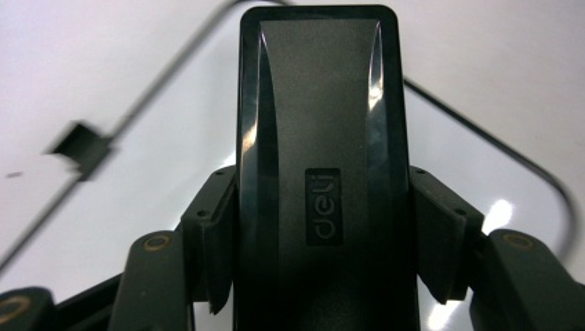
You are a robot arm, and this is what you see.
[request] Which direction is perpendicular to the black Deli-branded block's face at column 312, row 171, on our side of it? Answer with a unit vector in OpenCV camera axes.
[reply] [-0.03, -0.15, -0.99]
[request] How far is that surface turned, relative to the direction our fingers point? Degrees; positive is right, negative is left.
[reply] -2
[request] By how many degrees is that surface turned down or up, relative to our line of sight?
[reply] up by 7 deg
